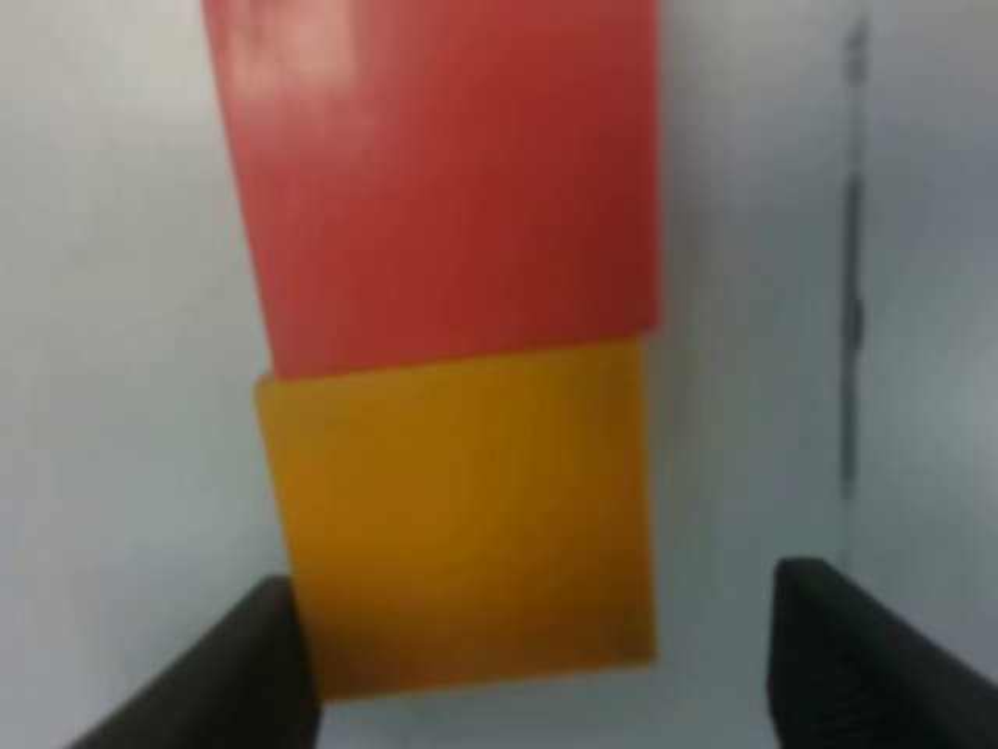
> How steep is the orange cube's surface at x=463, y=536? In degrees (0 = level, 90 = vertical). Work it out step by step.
Normal (right, down, forward): [0.00, 0.32, -0.95]
Up: [0.07, 0.34, -0.94]
Result: 4°
